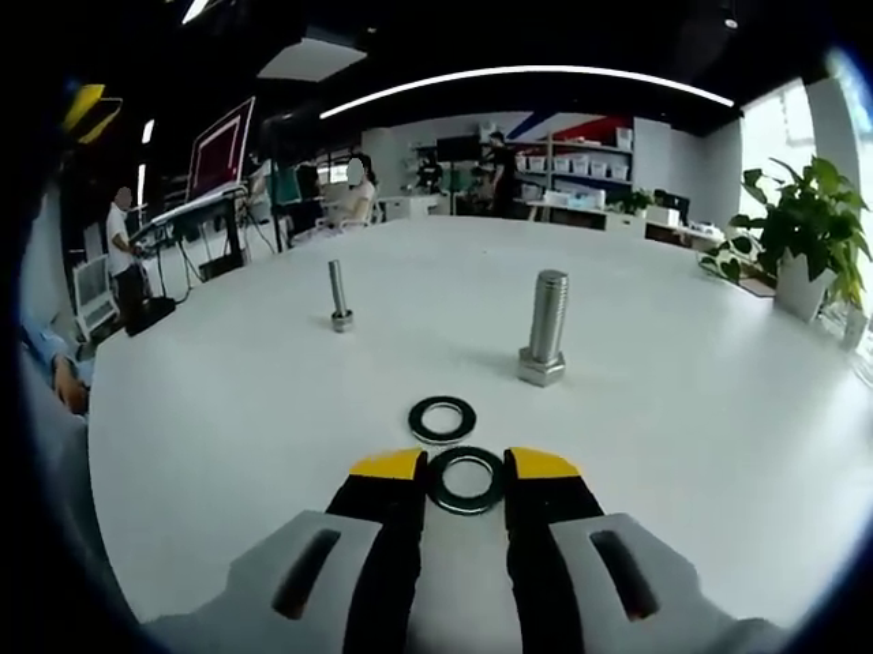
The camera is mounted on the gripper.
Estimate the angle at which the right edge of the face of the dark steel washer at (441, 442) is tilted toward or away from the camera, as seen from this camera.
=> toward by 2 degrees
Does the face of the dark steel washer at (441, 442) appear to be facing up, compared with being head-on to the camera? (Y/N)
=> Y
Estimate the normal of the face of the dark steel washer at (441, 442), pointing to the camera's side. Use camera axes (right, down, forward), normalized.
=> [-0.02, -0.90, -0.44]
